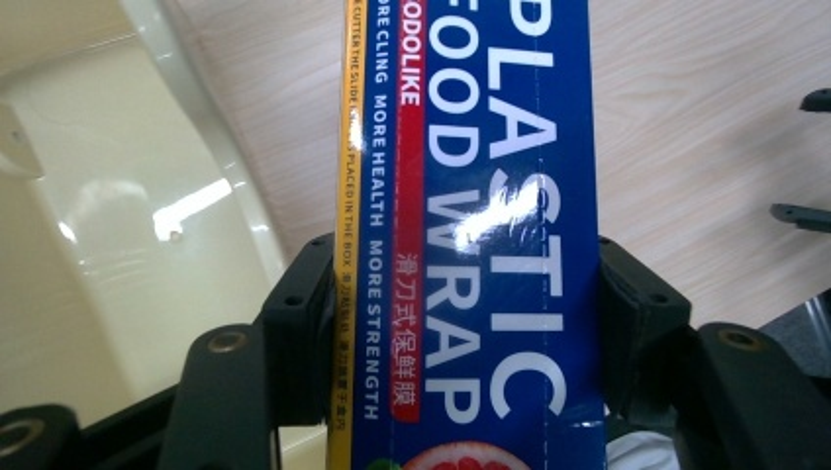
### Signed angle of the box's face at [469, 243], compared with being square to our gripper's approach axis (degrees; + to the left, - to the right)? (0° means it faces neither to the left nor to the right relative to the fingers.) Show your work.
Normal (right, down, forward): x=0.08, y=-0.17, z=-0.98
Fingers: x=0.00, y=-0.30, z=0.95
Result: -5

